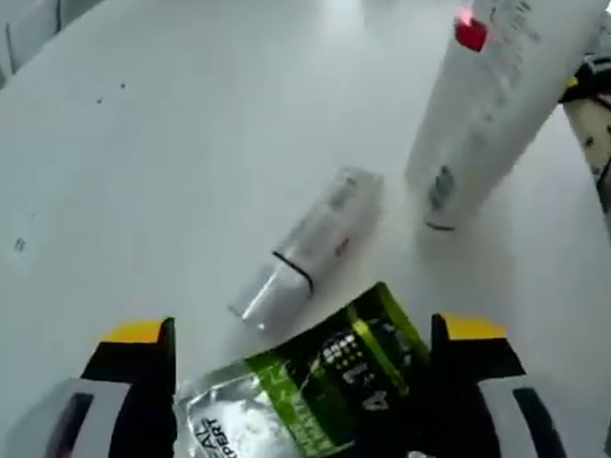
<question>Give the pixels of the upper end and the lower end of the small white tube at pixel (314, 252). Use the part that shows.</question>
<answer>(375, 172) and (249, 328)</answer>
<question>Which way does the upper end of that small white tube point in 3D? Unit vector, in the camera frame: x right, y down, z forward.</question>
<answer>[0.61, -0.73, 0.32]</answer>
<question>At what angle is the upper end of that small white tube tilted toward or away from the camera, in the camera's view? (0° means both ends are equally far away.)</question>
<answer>18 deg away</answer>
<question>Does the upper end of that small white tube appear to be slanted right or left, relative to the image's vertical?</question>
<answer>Right</answer>
